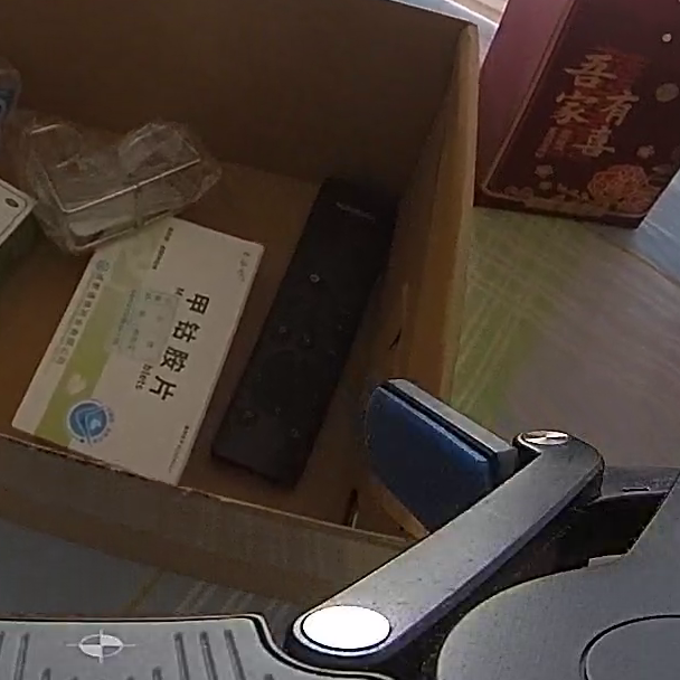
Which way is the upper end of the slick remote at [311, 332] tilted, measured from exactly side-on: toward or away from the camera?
Away.
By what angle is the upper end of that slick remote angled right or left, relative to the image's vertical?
23 degrees right.
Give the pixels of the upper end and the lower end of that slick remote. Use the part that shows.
[371, 186] and [245, 476]
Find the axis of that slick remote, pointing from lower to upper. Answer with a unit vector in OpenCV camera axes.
x=0.33, y=-0.83, z=0.45
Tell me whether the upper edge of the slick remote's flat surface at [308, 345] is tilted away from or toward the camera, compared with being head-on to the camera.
Away.
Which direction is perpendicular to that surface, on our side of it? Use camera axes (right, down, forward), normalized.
x=0.22, y=-0.40, z=-0.89
